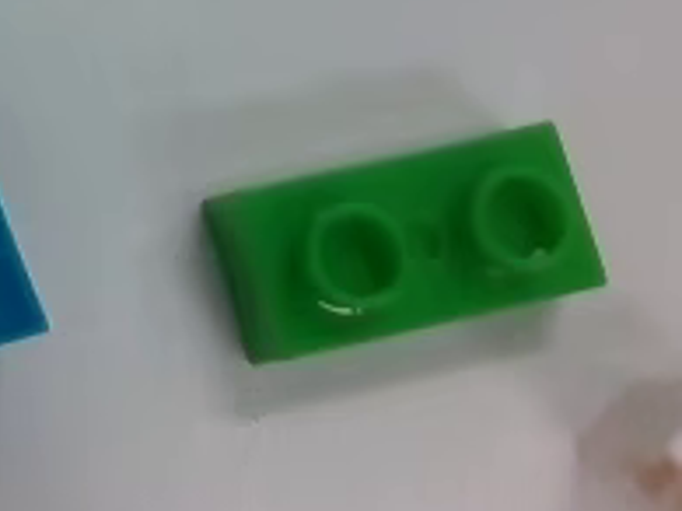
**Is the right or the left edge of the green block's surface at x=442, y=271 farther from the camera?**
Right.

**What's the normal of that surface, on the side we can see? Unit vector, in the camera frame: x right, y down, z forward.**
x=0.33, y=-0.11, z=-0.94

